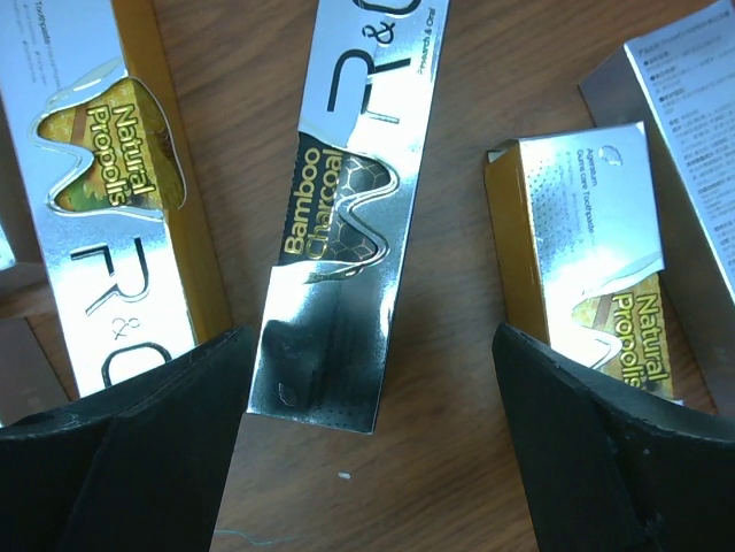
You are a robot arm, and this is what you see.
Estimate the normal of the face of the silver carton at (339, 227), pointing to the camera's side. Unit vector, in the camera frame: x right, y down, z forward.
[-0.05, -0.02, -1.00]
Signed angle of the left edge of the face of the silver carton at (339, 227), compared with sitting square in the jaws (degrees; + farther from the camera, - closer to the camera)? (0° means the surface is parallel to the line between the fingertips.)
2
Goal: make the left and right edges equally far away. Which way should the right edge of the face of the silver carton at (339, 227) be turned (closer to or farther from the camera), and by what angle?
Turn it farther from the camera by 6°
